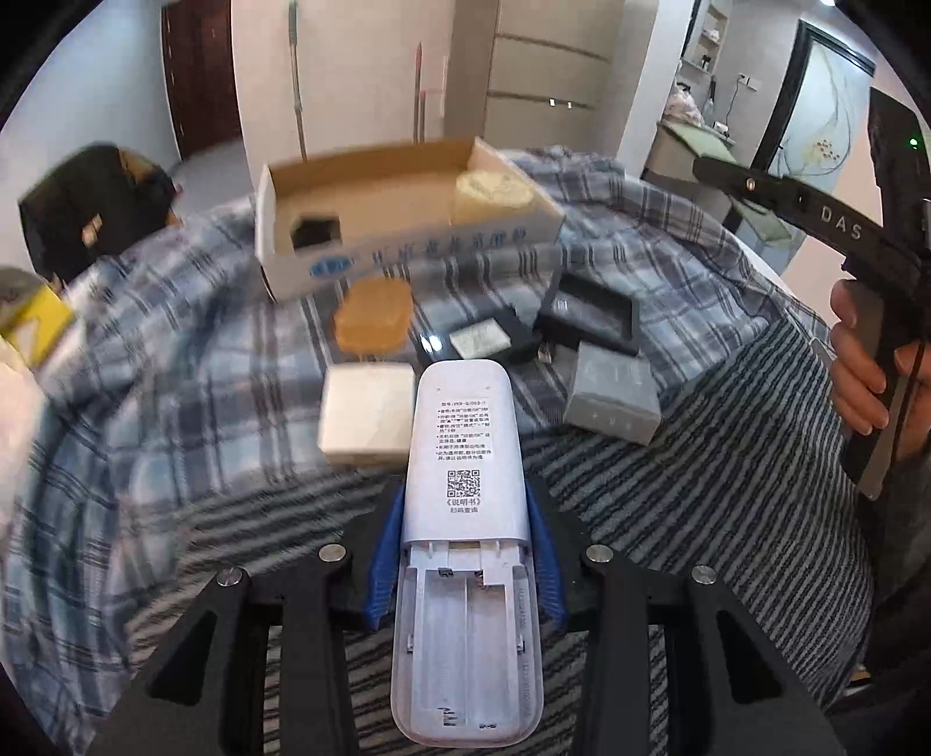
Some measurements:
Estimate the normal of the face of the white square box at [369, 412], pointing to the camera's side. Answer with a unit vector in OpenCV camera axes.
[0.10, -0.58, -0.81]
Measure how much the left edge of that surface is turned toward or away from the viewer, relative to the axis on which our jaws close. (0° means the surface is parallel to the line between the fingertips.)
toward the viewer by 5°
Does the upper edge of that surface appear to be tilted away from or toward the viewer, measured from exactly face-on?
away from the viewer
